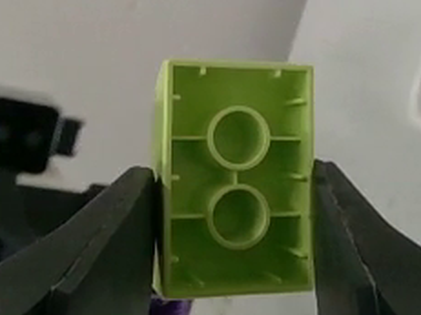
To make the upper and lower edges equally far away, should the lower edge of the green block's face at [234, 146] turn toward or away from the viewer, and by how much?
Turn it away from the viewer by 6 degrees.
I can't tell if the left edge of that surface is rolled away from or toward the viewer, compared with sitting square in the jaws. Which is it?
Toward.
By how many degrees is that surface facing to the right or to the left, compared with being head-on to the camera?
Right by 13 degrees.
